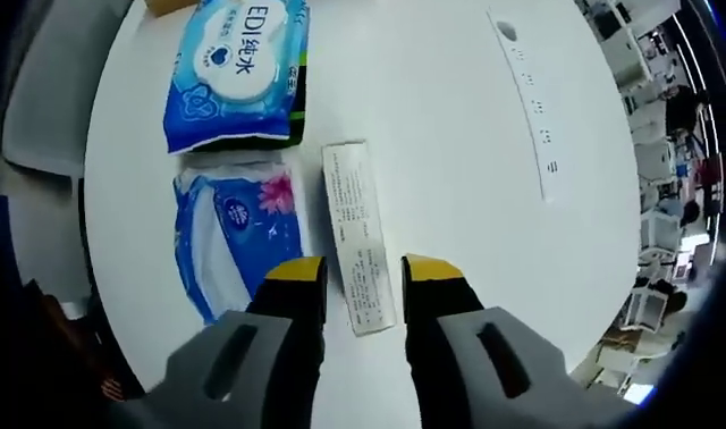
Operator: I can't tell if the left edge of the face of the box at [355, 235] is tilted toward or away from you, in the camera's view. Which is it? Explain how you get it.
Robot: Normal (right, down, forward): x=0.24, y=0.03, z=-0.97
Result: toward me
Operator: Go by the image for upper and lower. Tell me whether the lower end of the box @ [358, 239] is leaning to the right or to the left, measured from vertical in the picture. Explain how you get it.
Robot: Ends: lower [378, 332]; upper [340, 144]
Result: to the right
